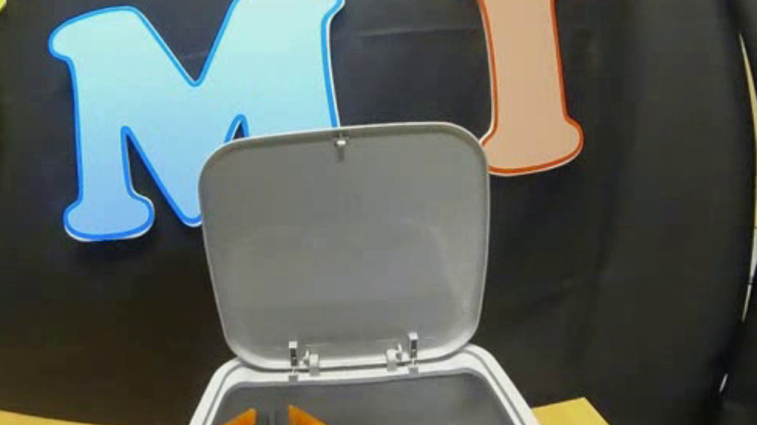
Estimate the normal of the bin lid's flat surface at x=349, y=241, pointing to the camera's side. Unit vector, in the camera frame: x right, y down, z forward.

x=0.09, y=0.30, z=-0.95

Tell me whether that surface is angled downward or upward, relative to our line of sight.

Downward.

